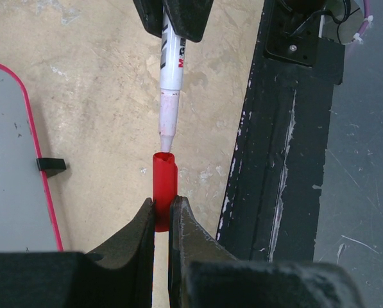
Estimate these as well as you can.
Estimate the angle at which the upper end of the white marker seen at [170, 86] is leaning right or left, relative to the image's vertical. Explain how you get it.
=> Ends: upper [174, 12]; lower [166, 151]
Result: right by 3 degrees
